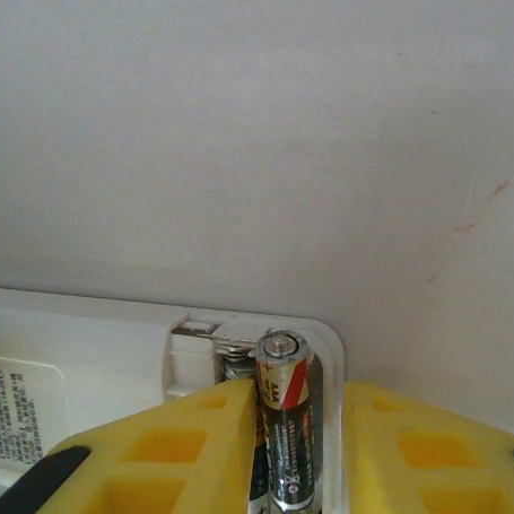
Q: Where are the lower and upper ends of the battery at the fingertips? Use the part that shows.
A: [295, 510] and [277, 330]
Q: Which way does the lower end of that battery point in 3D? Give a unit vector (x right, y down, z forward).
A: [0.10, 0.93, 0.34]
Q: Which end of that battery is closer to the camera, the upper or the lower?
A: Upper
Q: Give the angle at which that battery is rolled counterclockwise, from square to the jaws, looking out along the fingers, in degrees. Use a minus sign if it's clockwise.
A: 5
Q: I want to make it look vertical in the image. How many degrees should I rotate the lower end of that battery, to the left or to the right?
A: Turn it left by 6°
